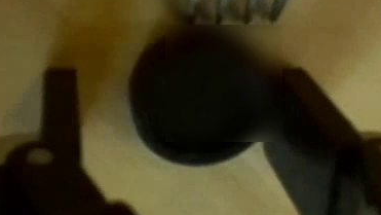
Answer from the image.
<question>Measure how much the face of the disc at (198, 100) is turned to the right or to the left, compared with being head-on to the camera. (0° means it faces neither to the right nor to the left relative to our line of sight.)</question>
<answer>to the right by 9 degrees</answer>
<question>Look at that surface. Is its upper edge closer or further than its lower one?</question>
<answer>closer</answer>
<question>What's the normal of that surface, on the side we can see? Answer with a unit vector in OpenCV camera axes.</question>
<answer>[0.12, 0.47, -0.87]</answer>
